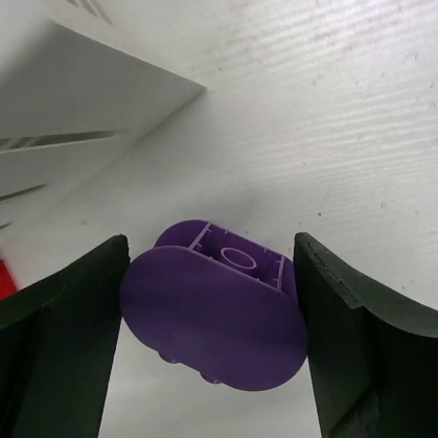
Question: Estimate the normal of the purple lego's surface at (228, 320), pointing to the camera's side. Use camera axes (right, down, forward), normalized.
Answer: (-0.11, 0.10, -0.99)

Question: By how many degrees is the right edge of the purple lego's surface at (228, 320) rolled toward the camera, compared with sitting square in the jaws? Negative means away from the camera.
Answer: 5

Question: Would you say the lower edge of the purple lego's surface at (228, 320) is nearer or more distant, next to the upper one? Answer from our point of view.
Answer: More distant

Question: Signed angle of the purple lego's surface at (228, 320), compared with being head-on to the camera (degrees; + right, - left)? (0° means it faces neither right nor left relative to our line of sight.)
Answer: -5

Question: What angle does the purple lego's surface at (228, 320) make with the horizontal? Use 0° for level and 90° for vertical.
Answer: 8 degrees

